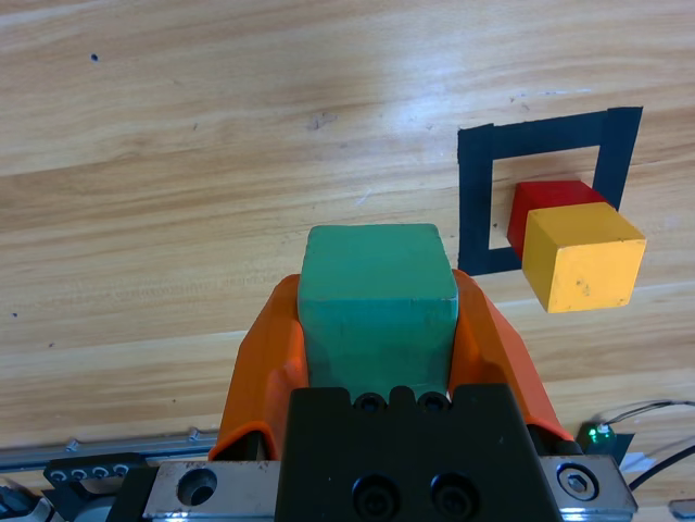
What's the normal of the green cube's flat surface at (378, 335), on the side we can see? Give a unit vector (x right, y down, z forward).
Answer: (-0.02, 0.52, -0.85)
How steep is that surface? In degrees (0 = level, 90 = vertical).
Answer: 2 degrees
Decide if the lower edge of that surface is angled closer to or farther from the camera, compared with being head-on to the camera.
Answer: Farther from the camera
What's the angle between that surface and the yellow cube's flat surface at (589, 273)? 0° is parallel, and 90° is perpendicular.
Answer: 1 degree
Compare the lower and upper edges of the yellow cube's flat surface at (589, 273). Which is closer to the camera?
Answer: The upper edge
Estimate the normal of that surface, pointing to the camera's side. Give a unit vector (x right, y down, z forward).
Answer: (-0.01, 0.53, -0.85)
